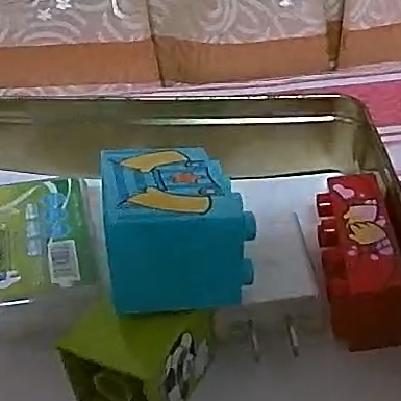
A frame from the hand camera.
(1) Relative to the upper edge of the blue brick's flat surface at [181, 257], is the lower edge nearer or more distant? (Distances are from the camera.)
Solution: More distant
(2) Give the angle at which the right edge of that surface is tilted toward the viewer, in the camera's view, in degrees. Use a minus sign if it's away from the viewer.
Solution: -12
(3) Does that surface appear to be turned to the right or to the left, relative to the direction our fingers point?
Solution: Right
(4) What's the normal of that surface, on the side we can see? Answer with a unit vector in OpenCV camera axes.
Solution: [0.21, 0.36, -0.91]
